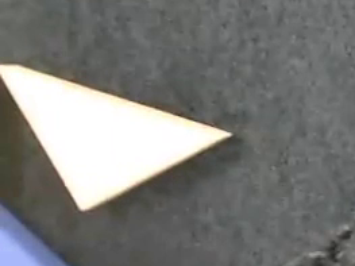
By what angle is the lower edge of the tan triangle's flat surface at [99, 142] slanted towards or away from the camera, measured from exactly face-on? Away by 3°
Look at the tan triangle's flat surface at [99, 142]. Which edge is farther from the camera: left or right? Left
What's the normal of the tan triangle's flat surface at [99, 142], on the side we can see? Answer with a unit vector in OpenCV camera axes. (-0.36, 0.03, -0.93)
